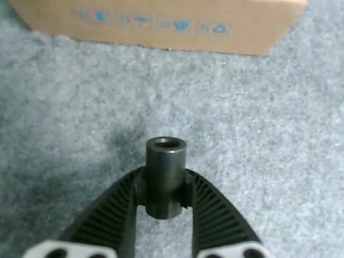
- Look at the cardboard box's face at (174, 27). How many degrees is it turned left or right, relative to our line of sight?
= 4° left.
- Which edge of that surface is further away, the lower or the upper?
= The lower edge.
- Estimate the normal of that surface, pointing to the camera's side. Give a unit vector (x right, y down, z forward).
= [-0.04, 0.97, -0.24]
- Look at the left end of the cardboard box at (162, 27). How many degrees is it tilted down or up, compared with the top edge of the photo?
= 3° up.
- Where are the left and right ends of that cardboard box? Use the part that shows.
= (12, 20) and (301, 33)
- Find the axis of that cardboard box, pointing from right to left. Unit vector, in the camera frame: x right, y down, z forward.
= [-1.00, -0.04, 0.01]
